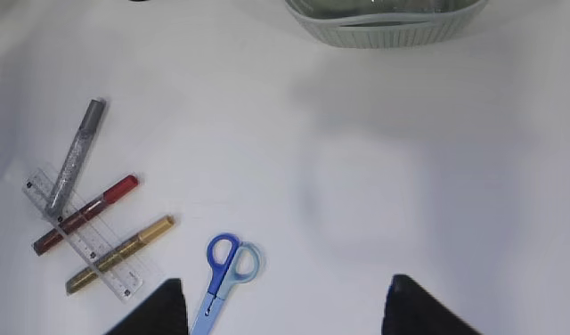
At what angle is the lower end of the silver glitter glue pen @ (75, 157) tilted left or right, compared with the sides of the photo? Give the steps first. Ends: lower (49, 217); upper (101, 98)
Result: left by 23 deg
